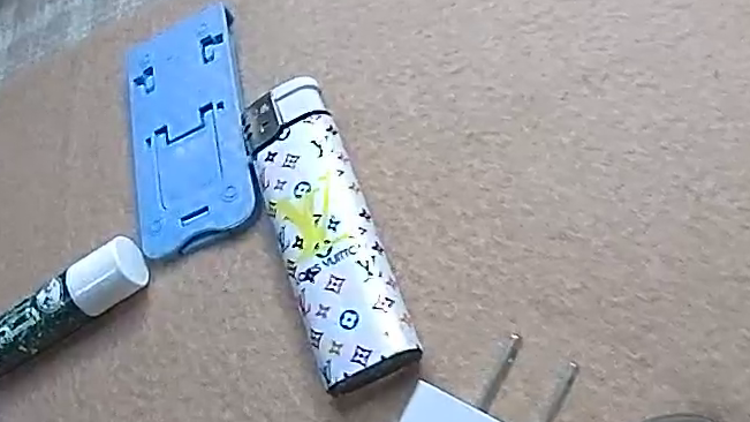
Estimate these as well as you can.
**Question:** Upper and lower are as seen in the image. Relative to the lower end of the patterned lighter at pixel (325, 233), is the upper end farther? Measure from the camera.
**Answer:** yep

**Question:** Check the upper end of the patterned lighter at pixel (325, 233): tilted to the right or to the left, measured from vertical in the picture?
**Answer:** left

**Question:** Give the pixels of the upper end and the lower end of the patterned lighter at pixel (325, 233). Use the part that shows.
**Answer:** (271, 86) and (381, 379)

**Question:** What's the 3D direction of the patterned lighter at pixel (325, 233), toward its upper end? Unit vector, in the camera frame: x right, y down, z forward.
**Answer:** [-0.34, -0.80, 0.50]

